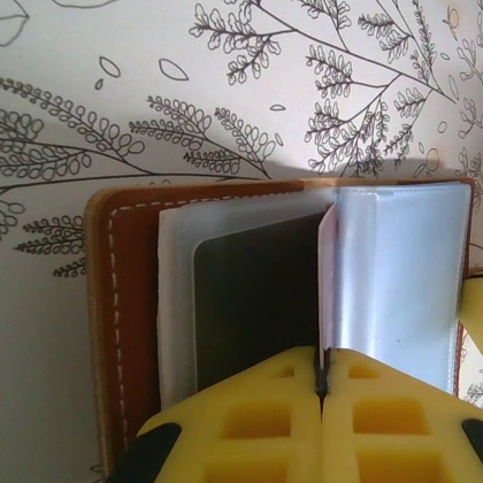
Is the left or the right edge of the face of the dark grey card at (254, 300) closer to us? Left.
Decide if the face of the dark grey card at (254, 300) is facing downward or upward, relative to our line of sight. Down.
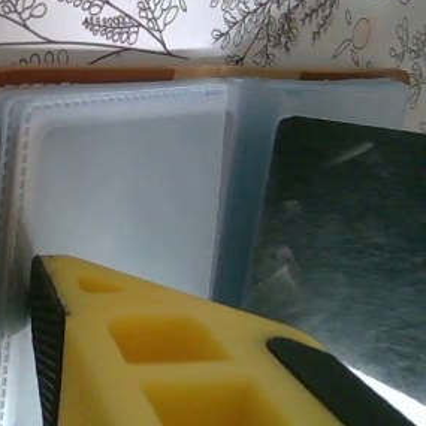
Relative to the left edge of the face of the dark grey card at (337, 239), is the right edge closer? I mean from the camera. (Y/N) Y
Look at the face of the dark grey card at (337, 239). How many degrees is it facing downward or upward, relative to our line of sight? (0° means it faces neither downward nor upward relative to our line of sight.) Down by 8°.
